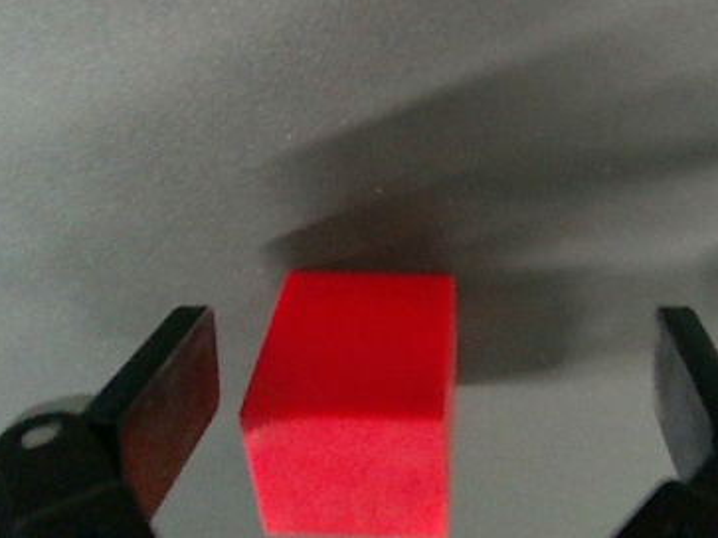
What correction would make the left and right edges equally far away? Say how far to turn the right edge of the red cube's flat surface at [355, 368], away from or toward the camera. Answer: Turn it away from the camera by 7 deg
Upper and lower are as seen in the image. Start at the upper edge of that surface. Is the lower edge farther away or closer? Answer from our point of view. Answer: Closer
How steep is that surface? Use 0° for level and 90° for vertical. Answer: 88 deg
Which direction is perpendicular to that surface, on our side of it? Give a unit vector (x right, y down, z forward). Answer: x=-0.09, y=-0.70, z=-0.70
